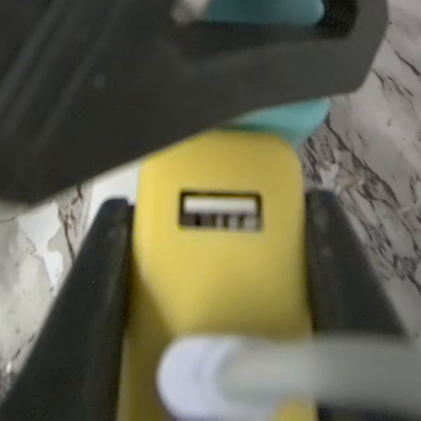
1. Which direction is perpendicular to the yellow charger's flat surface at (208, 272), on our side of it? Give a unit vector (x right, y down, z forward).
[-0.03, -0.07, -1.00]
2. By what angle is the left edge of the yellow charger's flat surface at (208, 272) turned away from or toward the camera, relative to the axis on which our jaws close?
away from the camera by 3°
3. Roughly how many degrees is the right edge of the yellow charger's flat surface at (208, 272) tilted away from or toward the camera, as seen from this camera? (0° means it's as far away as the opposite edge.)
toward the camera by 2°
